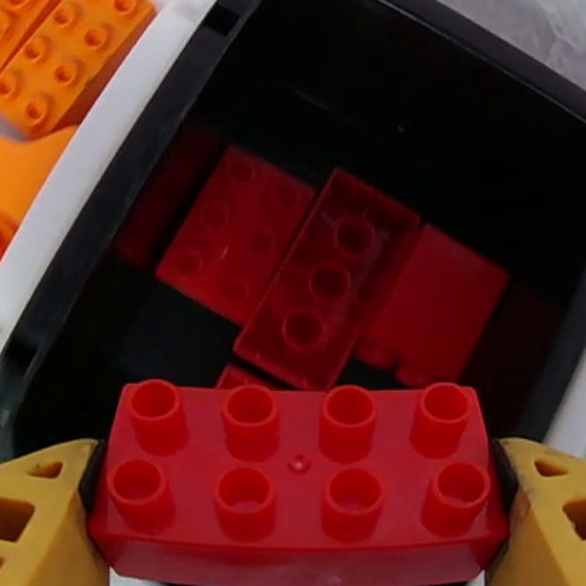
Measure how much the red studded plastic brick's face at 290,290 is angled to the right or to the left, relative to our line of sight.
1 deg right.
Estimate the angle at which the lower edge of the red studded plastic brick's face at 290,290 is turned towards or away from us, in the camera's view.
5 deg towards.
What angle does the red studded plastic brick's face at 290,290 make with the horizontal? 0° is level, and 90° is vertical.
4 deg.
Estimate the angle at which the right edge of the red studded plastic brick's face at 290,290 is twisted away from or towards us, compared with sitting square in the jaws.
1 deg away.
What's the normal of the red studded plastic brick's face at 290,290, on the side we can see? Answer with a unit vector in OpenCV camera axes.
(0.02, -0.09, -1.00)
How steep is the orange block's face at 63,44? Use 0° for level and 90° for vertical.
2 deg.
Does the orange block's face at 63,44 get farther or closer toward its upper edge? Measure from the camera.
Farther.
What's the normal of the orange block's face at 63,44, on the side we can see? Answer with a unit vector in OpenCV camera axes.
(0.05, -0.08, -1.00)
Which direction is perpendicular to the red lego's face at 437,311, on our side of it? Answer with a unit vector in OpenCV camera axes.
(0.09, -0.04, -1.00)
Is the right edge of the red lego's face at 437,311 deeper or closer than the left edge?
Deeper.
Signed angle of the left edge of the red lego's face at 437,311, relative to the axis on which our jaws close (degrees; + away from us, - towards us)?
-5
